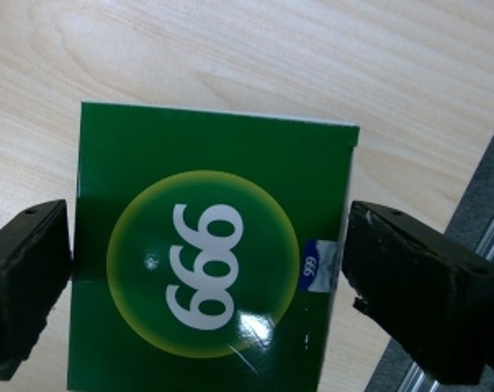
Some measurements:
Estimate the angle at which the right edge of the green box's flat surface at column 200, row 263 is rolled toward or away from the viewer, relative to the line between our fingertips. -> 2 degrees toward
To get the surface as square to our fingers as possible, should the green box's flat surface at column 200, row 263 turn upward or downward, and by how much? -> turn it 11 degrees down
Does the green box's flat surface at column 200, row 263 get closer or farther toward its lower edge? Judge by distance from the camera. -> farther
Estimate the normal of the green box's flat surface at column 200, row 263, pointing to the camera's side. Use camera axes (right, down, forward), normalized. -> x=0.17, y=0.10, z=-0.98
